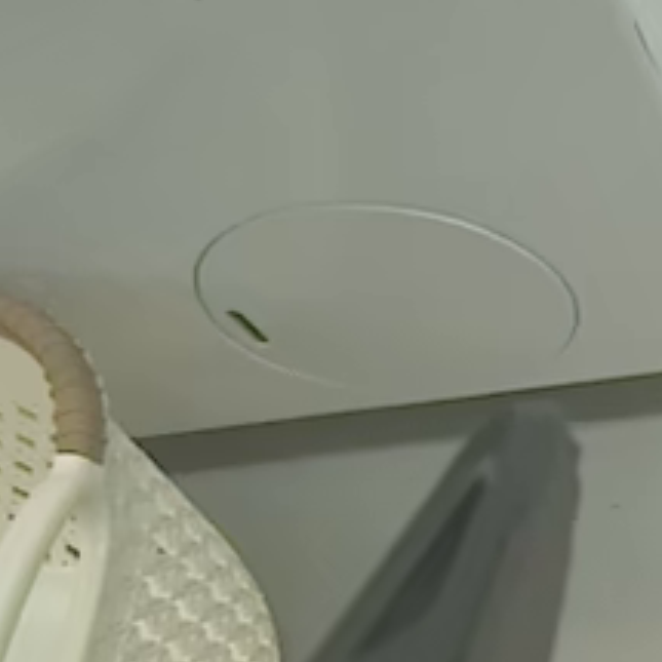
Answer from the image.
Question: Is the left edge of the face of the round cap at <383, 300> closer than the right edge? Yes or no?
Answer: No.

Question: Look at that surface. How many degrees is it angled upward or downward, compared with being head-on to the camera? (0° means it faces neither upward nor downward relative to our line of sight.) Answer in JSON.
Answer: {"direction": "down", "degrees": 60}

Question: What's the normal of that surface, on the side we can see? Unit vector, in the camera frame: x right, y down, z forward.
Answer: [-0.13, 0.87, -0.47]

